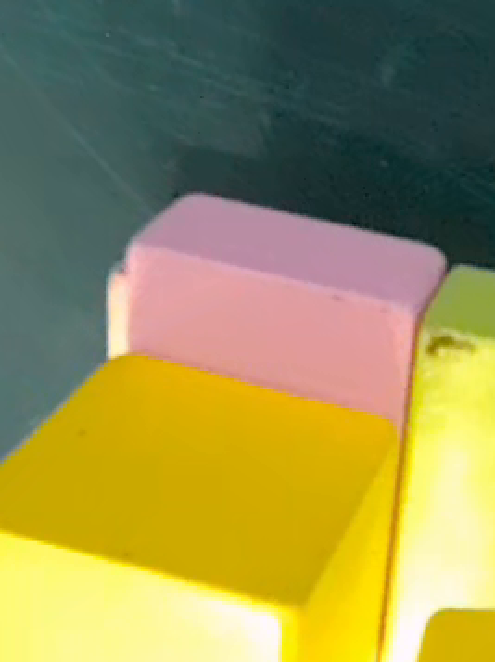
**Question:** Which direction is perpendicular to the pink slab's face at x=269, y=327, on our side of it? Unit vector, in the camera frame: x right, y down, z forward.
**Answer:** (-0.37, 0.30, -0.88)

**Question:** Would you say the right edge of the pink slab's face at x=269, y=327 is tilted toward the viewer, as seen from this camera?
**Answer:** Yes

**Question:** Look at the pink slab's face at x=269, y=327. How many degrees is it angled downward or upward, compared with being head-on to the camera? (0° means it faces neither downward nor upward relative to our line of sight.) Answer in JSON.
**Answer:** {"direction": "down", "degrees": 18}

